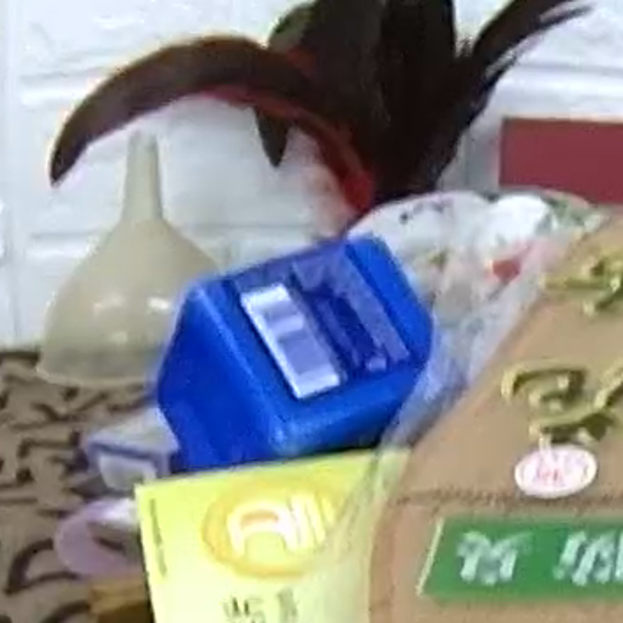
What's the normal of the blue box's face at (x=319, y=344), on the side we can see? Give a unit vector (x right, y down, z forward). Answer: [0.26, -0.55, -0.79]
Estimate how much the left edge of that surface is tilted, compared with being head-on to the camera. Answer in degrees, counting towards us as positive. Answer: 18
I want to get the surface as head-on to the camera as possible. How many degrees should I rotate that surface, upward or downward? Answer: Turn it downward by 33°.
